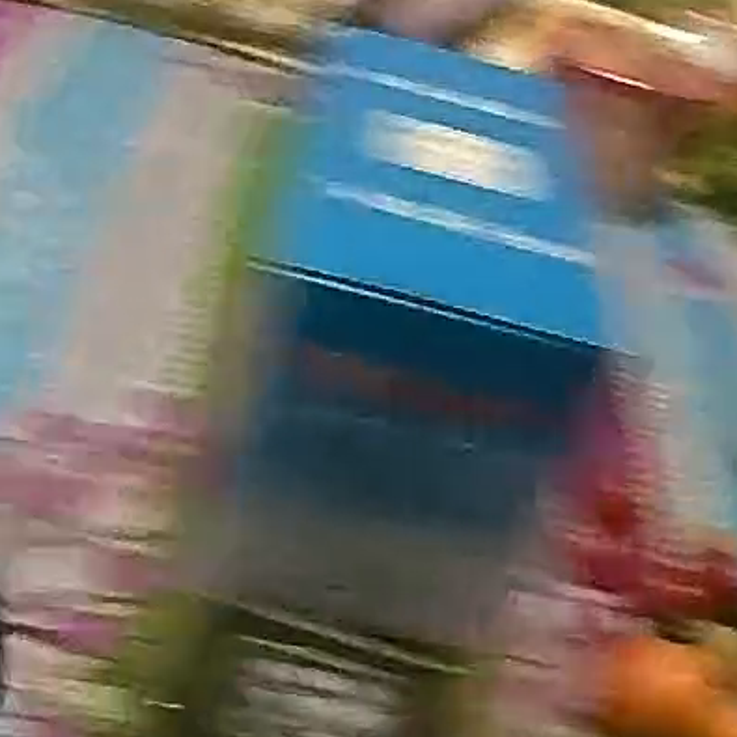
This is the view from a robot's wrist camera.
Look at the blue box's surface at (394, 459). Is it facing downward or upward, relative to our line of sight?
down
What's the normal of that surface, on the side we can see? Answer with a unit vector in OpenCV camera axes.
(0.00, 0.54, -0.84)
